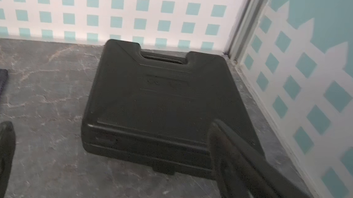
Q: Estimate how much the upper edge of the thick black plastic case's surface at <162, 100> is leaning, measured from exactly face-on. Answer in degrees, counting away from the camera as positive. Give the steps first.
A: Normal (right, down, forward): (0.24, -0.64, -0.73)
Result: 40
